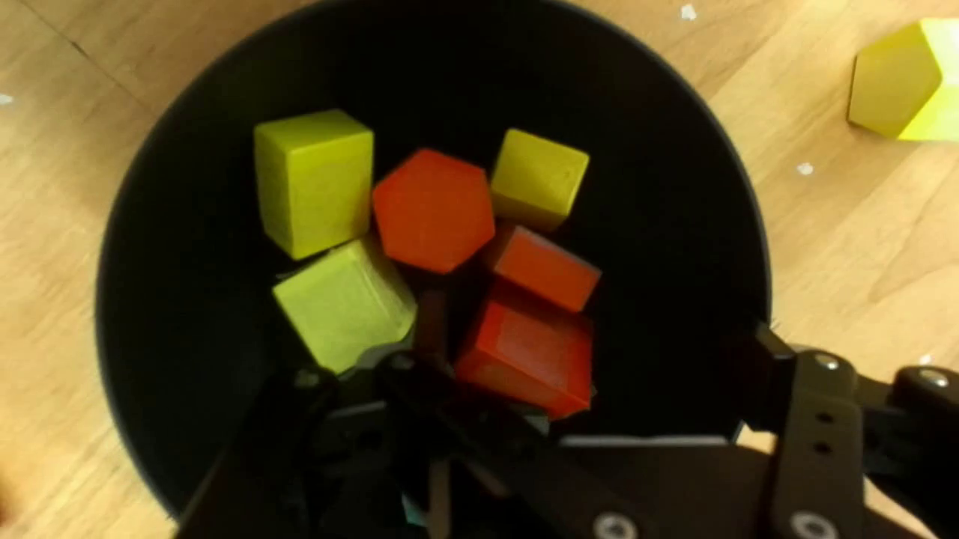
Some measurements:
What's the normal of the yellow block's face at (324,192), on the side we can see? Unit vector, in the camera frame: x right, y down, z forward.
(0.60, 0.52, -0.61)
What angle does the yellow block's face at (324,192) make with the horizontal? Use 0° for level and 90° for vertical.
39°.
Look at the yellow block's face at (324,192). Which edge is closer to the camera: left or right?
Left.
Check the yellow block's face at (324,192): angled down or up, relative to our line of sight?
Down.
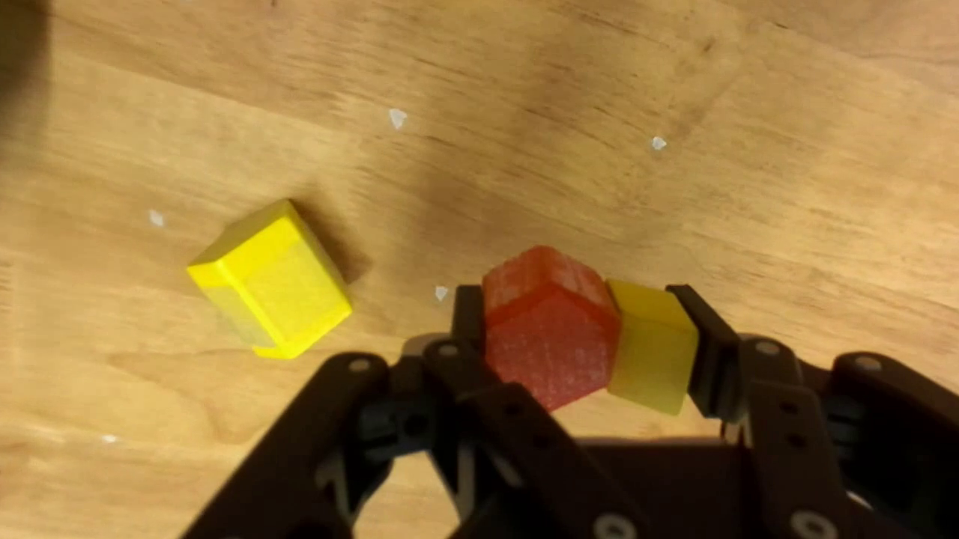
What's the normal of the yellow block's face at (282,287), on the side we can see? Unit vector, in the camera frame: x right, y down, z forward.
(0.55, 0.12, -0.83)
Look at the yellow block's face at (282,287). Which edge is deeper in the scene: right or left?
Right.
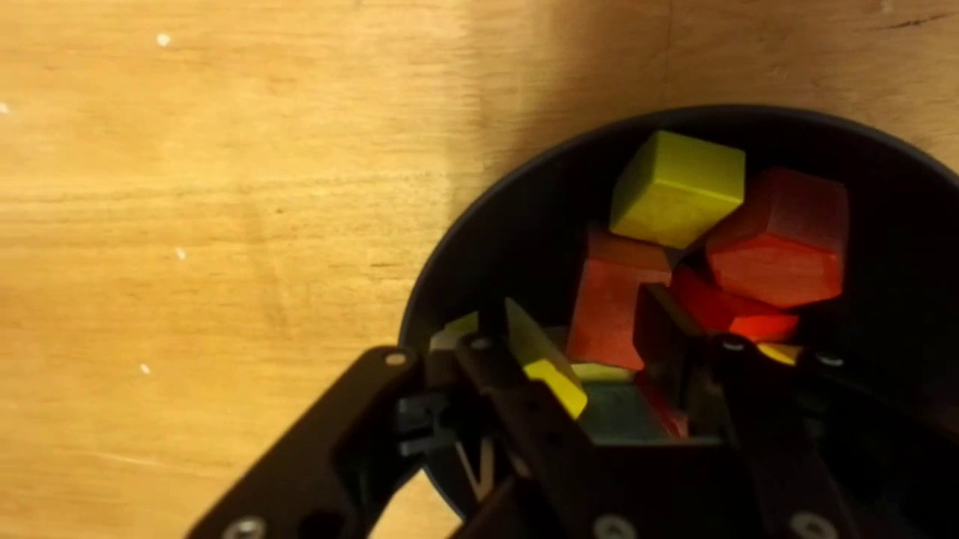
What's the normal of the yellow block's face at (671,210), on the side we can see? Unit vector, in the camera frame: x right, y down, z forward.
(-0.17, 0.89, -0.43)
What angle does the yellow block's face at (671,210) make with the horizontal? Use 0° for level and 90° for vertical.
40°.
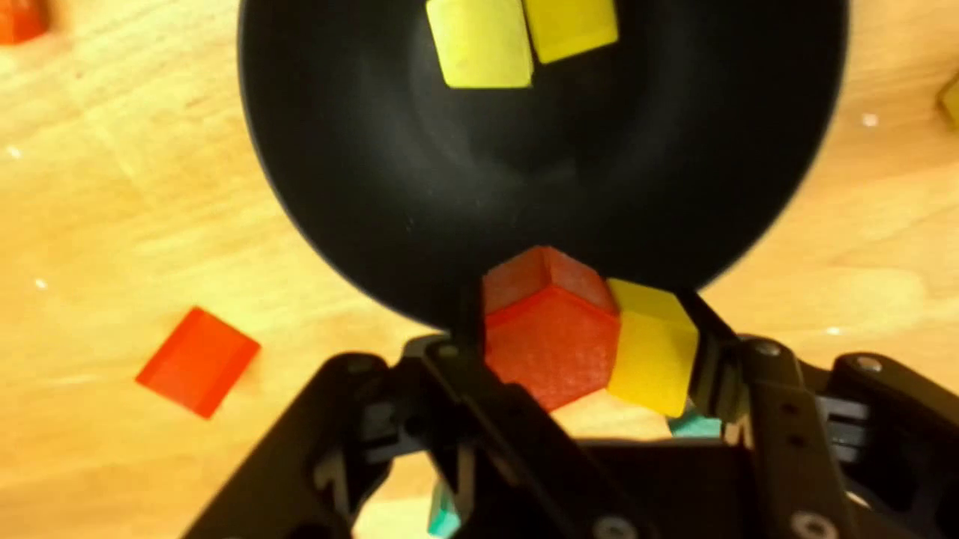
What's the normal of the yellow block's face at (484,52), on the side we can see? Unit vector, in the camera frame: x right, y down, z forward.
(-0.04, 0.44, -0.89)
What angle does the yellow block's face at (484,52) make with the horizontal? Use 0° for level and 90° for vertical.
5°.
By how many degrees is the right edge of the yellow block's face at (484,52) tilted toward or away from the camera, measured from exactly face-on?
Toward by 2°.
